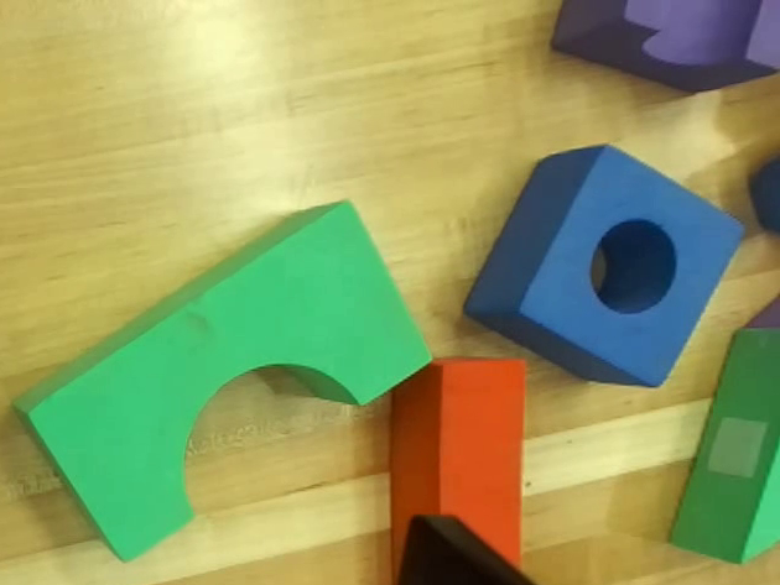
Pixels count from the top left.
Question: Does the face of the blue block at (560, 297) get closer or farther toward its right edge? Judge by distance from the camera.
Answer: Farther.

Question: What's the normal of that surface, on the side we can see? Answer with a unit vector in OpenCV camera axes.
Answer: (0.51, -0.02, -0.86)

